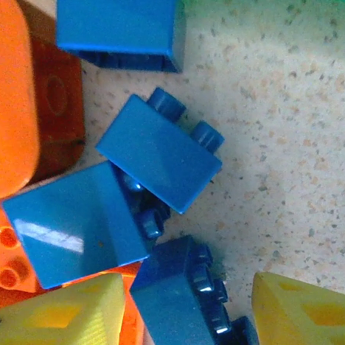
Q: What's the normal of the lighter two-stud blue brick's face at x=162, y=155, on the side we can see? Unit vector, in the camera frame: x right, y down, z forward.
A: (-0.13, 0.17, -0.98)
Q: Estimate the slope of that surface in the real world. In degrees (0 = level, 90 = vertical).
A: 1°
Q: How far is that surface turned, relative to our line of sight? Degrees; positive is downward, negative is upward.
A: 7
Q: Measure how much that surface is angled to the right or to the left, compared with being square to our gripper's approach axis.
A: To the left by 5°
